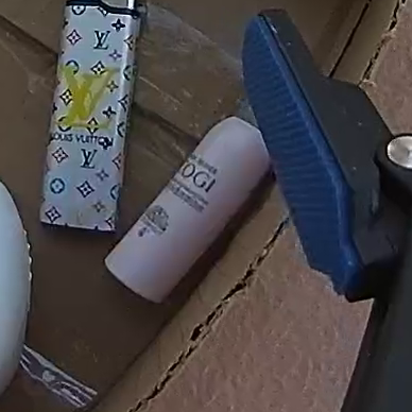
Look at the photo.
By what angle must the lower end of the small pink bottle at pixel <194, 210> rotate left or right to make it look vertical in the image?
turn it 38° right
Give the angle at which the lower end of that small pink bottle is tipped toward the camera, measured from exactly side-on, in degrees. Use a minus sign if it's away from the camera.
-1
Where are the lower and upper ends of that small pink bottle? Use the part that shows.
<129, 289> and <255, 126>
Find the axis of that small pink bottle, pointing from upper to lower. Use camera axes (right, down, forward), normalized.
x=-0.58, y=0.81, z=0.00
